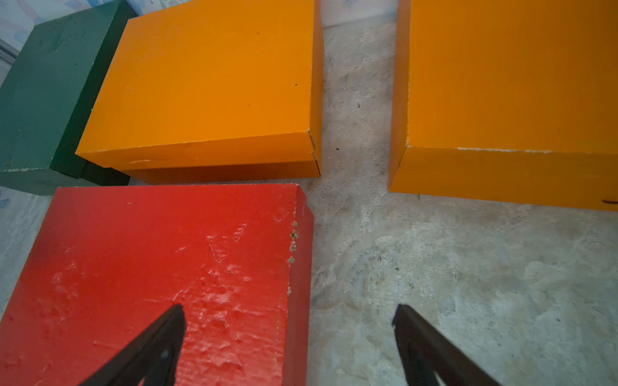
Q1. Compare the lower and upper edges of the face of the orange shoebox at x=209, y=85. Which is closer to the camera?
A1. the lower edge

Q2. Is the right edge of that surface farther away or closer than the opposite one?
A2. closer

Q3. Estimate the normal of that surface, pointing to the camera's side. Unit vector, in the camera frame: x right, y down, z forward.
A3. x=-0.18, y=-0.35, z=-0.92

